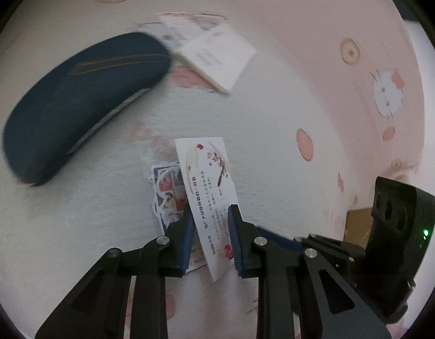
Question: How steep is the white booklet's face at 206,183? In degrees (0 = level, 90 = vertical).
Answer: 14°.

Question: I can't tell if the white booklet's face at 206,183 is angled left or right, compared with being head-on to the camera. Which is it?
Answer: Right.

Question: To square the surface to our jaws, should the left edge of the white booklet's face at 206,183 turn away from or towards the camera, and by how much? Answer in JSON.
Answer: {"turn": "away", "degrees": 44}

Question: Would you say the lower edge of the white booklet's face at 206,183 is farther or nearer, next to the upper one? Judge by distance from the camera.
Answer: Nearer.

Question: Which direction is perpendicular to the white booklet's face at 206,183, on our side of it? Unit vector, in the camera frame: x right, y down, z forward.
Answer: (0.72, -0.20, -0.67)

